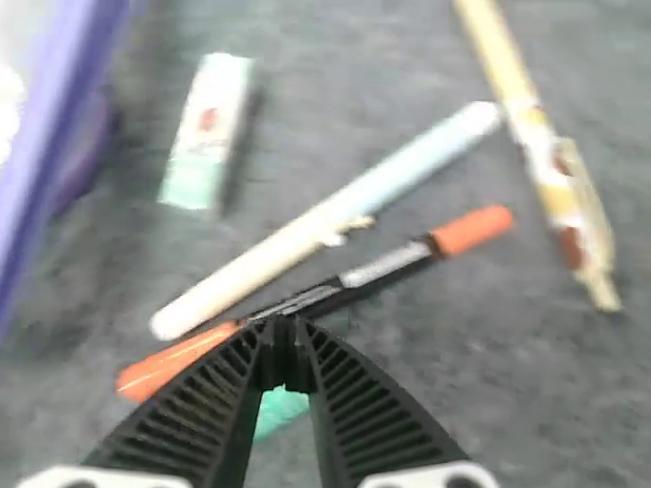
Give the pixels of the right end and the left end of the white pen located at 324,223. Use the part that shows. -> 499,106 and 154,336
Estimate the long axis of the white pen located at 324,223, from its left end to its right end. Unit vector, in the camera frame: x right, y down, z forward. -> (0.83, -0.56, 0.08)
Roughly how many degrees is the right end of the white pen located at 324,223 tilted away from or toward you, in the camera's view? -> 7° away
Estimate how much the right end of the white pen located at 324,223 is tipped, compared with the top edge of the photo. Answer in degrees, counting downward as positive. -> -34
